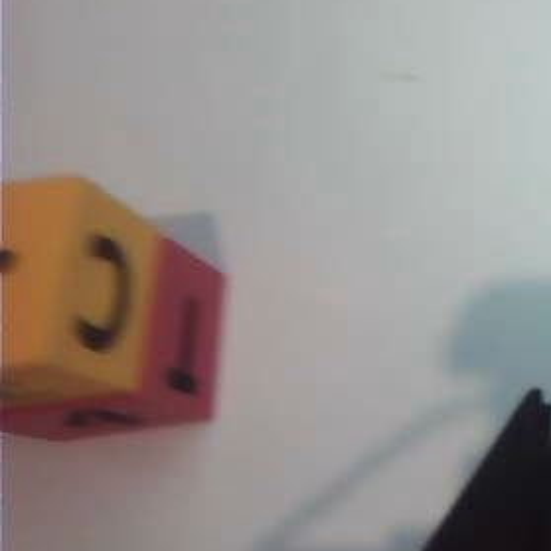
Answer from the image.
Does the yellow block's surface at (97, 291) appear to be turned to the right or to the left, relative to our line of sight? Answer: To the right.
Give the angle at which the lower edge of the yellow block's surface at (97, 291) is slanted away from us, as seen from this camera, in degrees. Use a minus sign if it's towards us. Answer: -5
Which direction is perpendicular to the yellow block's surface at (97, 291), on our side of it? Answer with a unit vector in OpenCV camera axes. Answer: [0.93, -0.06, -0.37]
